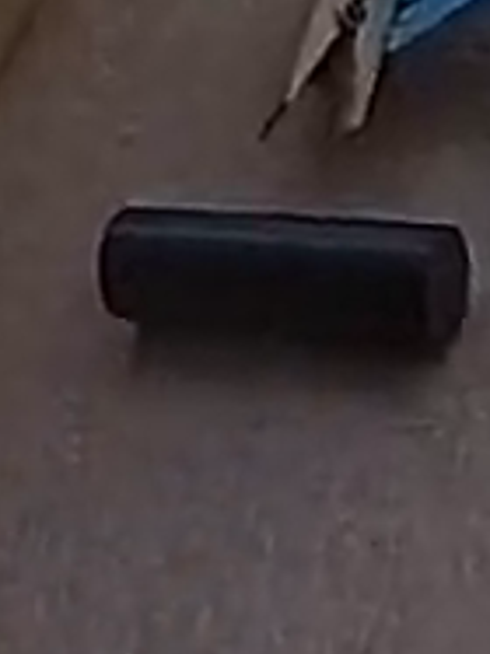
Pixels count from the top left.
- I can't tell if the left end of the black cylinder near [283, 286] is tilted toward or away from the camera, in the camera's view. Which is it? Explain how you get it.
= Ends: left [95, 268]; right [471, 304]
Axis, right to left (right, down, forward): [-0.90, -0.09, 0.42]
Result: Away from the camera
